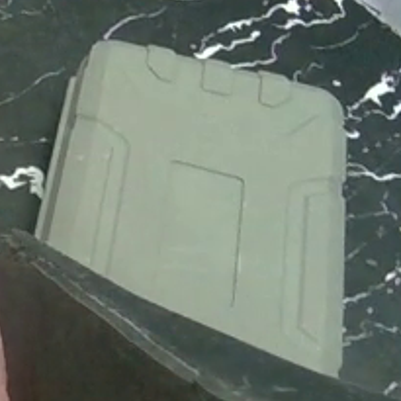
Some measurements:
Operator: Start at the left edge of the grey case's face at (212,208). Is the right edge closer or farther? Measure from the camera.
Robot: farther
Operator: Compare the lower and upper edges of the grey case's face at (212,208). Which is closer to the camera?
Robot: lower
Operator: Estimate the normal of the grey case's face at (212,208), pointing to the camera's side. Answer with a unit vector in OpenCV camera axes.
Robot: (0.34, -0.47, -0.82)
